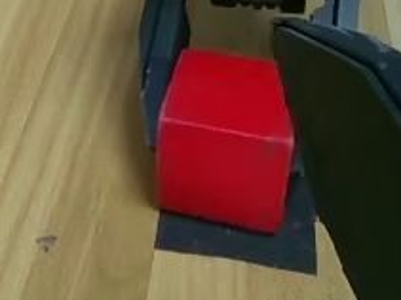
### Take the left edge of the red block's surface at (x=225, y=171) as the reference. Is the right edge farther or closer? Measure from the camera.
closer

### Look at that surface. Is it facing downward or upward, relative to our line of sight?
down

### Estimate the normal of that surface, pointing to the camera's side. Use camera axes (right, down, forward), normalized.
(-0.18, 0.62, -0.76)

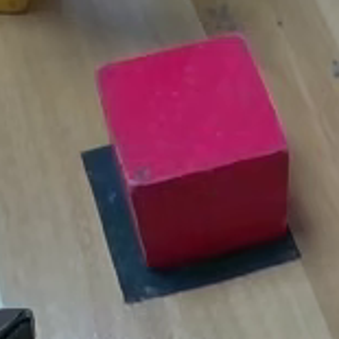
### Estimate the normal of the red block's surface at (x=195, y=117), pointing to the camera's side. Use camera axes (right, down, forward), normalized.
(-0.09, -0.59, -0.80)

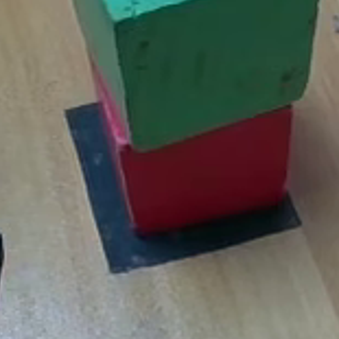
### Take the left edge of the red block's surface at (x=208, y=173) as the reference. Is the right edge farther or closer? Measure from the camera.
farther

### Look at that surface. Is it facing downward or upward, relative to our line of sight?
down

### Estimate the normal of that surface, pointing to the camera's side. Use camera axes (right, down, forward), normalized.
(0.23, 0.80, -0.56)

